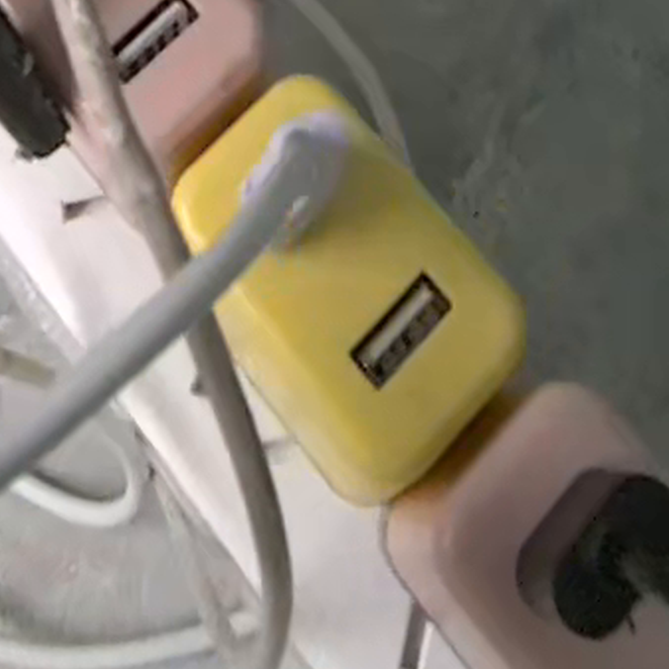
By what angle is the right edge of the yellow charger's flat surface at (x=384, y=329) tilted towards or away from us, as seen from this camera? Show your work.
Normal (right, down, forward): [0.10, -0.15, -0.98]
Result: away from us by 8°
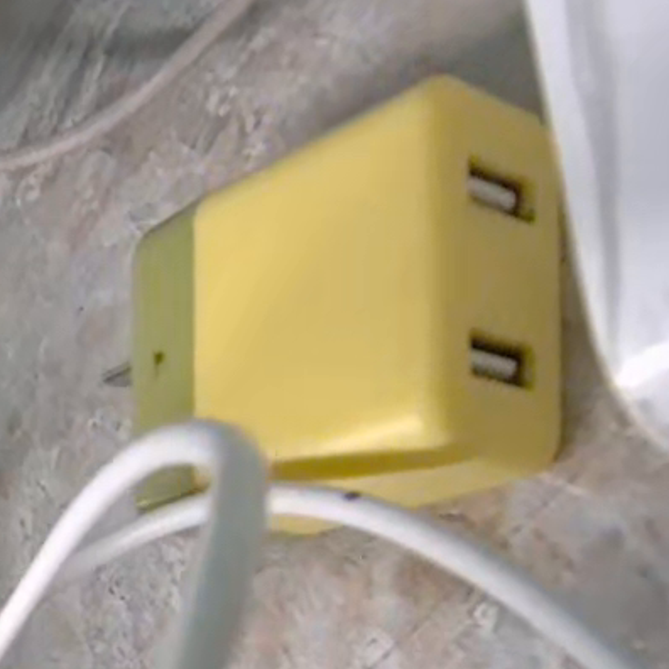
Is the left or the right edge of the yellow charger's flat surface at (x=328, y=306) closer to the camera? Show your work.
Normal (right, down, forward): [-0.52, -0.22, -0.83]
Result: the right edge
